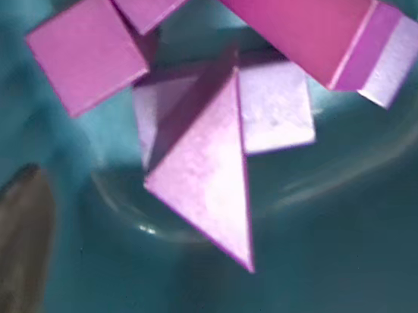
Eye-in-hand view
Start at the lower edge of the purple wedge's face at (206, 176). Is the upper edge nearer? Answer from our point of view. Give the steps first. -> Normal (right, down, forward): x=-0.06, y=0.48, z=-0.87
Result: Yes
